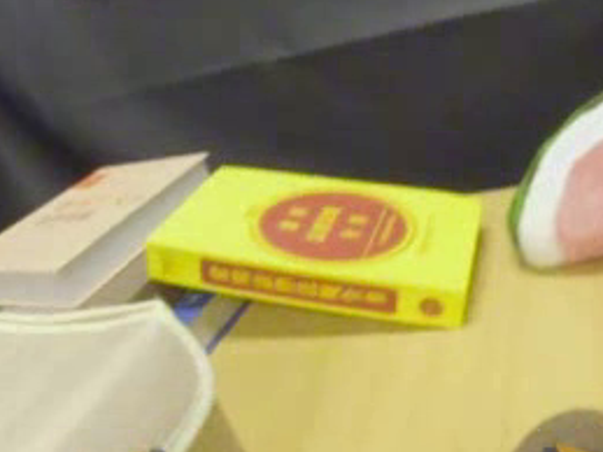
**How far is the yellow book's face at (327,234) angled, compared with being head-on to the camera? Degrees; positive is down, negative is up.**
-58

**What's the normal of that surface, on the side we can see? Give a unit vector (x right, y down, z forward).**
[-0.02, -0.85, -0.52]

